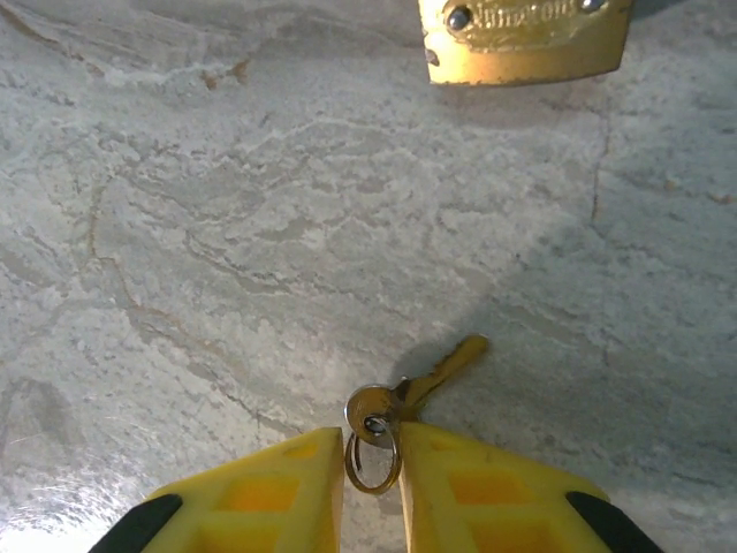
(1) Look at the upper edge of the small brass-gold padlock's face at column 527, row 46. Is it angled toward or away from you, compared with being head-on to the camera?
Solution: Toward me
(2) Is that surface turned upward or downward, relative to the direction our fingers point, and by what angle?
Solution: Downward by 31°
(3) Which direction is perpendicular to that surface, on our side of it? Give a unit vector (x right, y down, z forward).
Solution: [-0.18, 0.82, -0.55]
